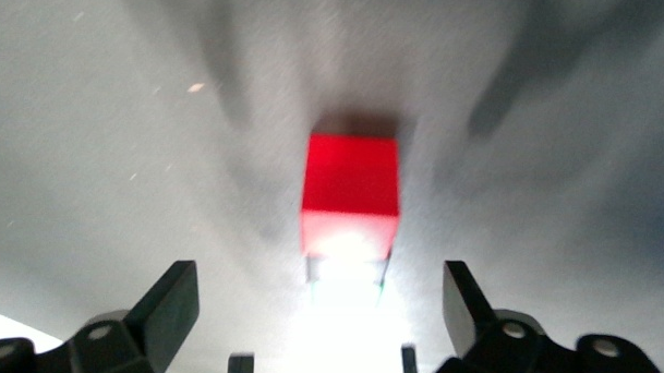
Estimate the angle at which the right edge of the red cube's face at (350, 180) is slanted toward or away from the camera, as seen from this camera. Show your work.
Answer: Normal (right, down, forward): x=0.04, y=-0.62, z=-0.78
Result: Away by 5 degrees
